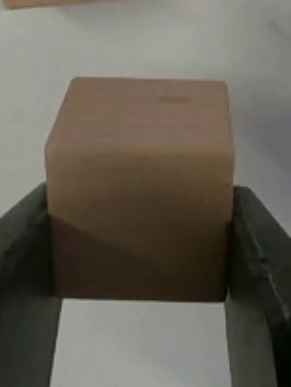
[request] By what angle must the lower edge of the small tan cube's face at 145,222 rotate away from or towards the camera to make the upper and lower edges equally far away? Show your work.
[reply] Normal (right, down, forward): [-0.05, 0.56, -0.83]
Result: Turn it towards the camera by 36 deg
